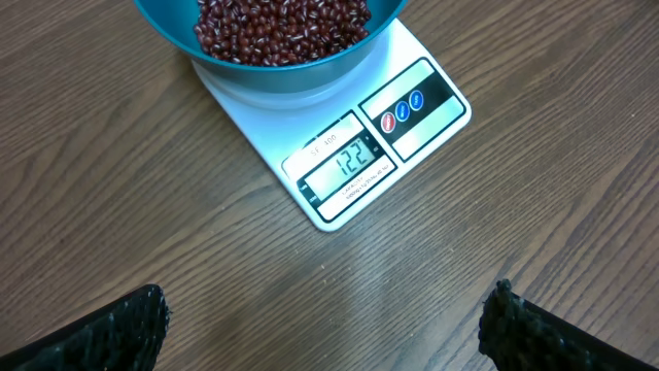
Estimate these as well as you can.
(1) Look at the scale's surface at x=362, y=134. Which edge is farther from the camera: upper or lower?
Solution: the upper edge
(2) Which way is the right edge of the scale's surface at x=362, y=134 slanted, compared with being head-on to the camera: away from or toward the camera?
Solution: away from the camera
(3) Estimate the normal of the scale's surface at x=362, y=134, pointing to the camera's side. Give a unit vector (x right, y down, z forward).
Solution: [0.08, -0.10, -0.99]
